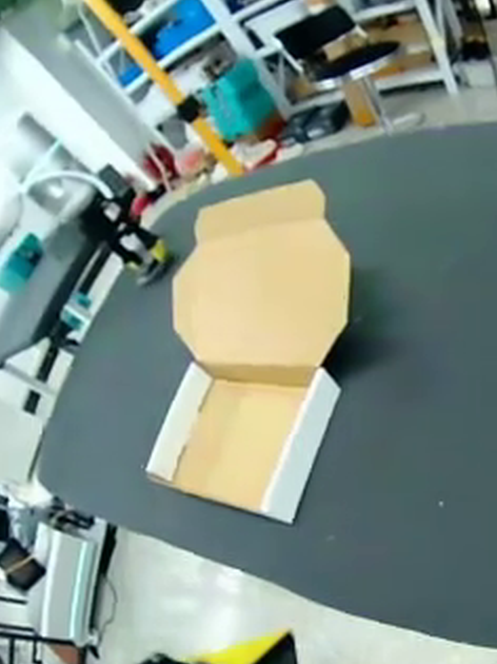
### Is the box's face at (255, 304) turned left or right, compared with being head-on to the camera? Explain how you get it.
Normal (right, down, forward): x=-0.71, y=0.02, z=-0.70
Result: left

